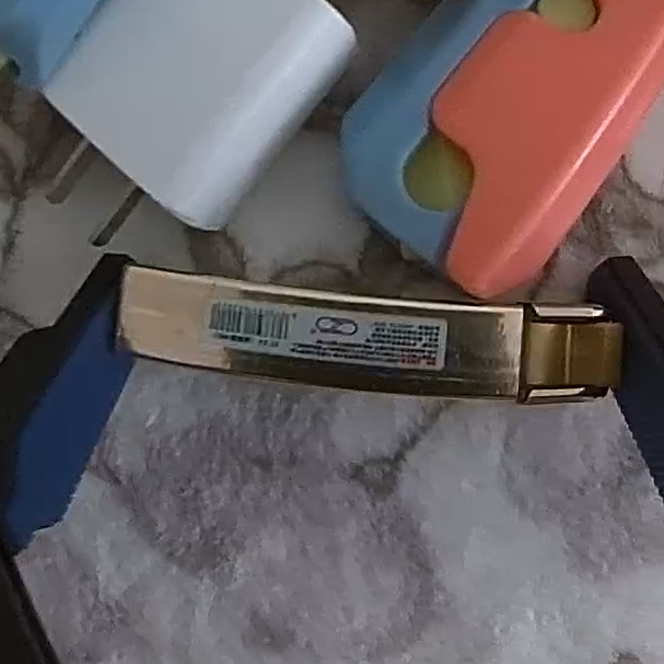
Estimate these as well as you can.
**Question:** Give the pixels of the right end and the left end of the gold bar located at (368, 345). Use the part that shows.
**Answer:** (620, 358) and (118, 306)

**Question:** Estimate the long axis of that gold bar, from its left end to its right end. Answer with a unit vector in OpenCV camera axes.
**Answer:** (0.99, 0.12, -0.11)

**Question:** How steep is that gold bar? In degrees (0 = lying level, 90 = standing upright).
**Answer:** 2°

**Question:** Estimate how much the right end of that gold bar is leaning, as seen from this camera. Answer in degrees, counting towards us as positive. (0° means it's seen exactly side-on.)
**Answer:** 4

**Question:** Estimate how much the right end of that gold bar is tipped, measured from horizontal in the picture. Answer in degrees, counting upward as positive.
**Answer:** -6

